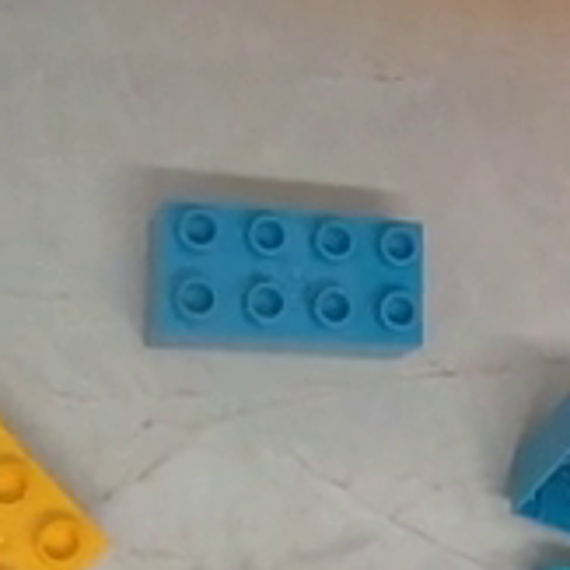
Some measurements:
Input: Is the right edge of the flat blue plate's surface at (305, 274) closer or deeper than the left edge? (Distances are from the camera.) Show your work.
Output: Normal (right, down, forward): x=0.25, y=-0.20, z=-0.95
Result: deeper
